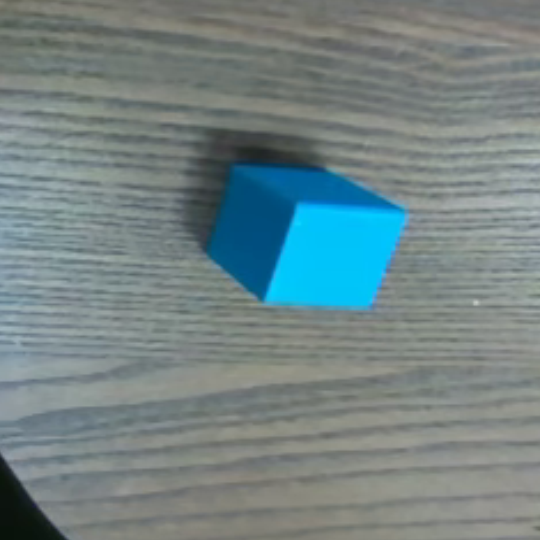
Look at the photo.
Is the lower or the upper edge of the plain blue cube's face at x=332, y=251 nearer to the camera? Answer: The upper edge
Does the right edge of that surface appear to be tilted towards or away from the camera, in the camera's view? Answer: Away from the camera
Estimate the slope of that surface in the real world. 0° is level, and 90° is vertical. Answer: 2 degrees
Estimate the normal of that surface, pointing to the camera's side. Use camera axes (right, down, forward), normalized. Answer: x=0.49, y=0.45, z=-0.75
